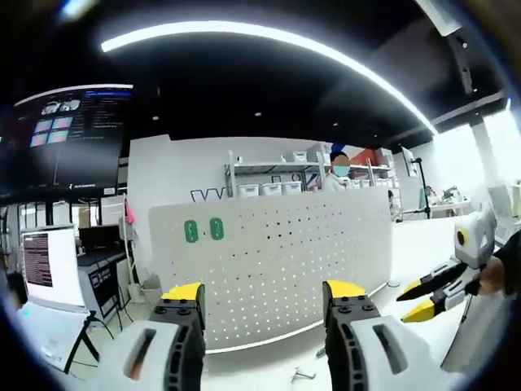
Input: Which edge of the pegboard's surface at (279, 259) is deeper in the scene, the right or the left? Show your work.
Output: Normal (right, down, forward): (0.27, -0.13, -0.95)
Result: right
